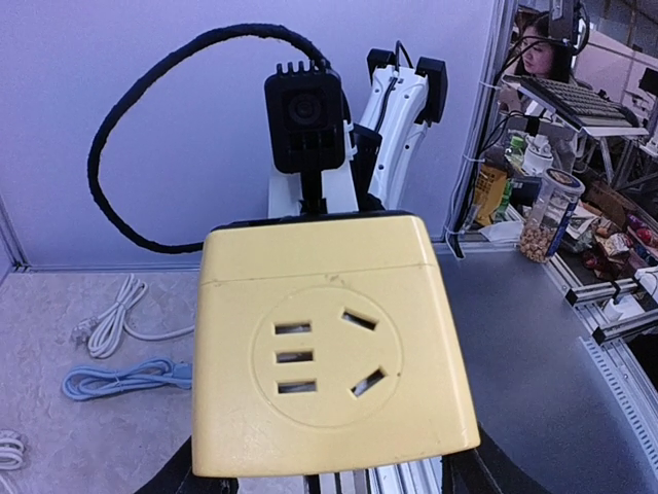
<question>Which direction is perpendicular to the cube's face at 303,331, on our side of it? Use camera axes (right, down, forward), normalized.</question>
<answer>(0.01, -0.52, -0.86)</answer>
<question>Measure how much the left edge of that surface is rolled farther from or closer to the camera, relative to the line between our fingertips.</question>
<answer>2 degrees closer</answer>
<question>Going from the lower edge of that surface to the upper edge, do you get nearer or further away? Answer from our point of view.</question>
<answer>further away</answer>
